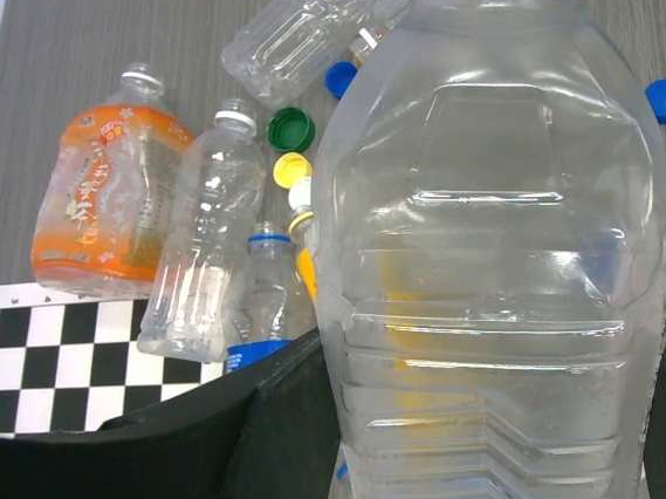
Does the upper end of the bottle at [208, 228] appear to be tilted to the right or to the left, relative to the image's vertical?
Right

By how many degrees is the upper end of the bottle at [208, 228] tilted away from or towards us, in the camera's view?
Away by 16 deg

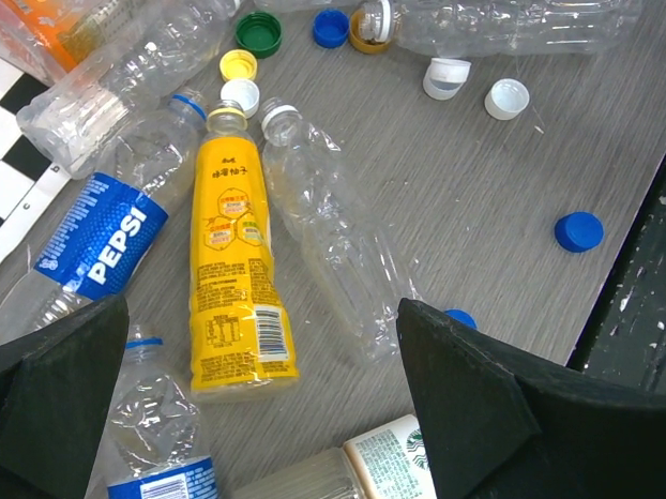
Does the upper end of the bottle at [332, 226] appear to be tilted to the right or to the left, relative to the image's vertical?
Left

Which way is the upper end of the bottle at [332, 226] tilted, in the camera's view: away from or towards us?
Away

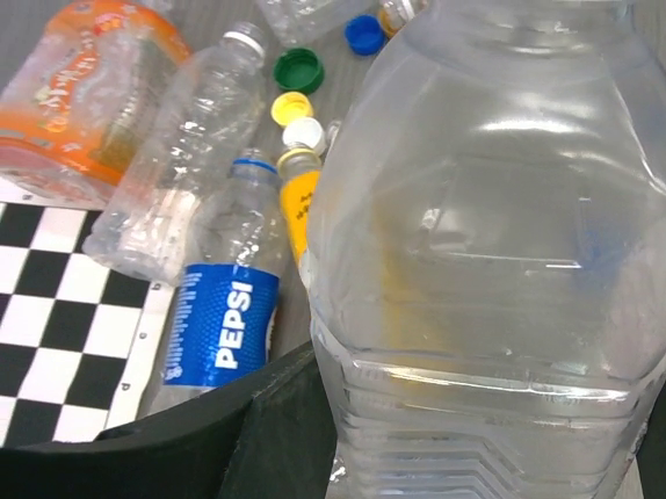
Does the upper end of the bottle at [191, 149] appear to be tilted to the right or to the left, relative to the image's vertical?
Right

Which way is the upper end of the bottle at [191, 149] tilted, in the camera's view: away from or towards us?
Away

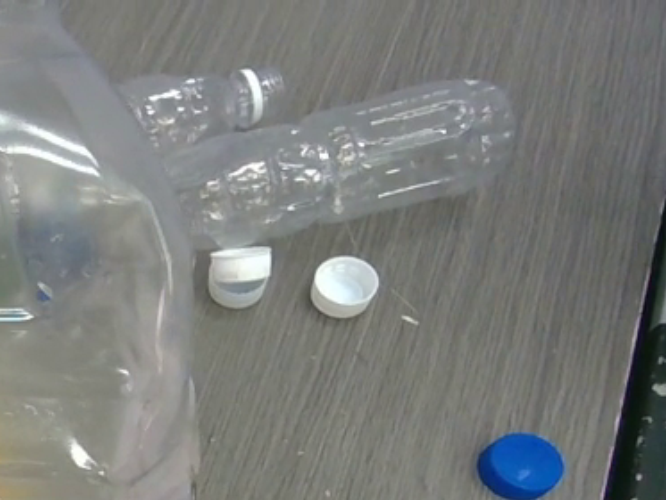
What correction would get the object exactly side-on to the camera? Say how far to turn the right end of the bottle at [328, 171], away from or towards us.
Turn it towards us by 21 deg

